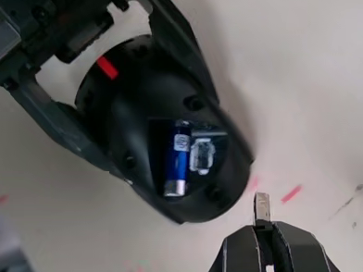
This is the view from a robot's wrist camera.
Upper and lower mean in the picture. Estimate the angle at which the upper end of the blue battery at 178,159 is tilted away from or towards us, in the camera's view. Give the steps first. Ends: upper 184,120; lower 172,197
Axis, lower to upper (right, down, forward): [0.16, -0.98, 0.08]
Result: away by 1 degree
